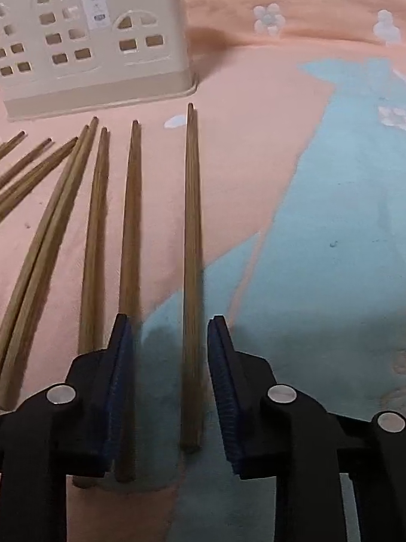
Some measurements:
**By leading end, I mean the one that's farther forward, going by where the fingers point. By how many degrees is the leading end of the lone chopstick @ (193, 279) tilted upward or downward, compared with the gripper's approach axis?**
30° up

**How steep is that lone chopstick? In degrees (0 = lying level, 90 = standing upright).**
0°

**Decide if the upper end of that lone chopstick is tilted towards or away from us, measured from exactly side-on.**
away

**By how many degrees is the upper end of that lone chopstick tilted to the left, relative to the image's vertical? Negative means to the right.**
0

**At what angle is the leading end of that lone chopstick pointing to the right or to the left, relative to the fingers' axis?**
3° right

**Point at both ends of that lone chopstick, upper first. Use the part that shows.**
(190, 104) and (192, 453)

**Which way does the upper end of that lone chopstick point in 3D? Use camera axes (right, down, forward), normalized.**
[-0.02, -0.77, 0.64]

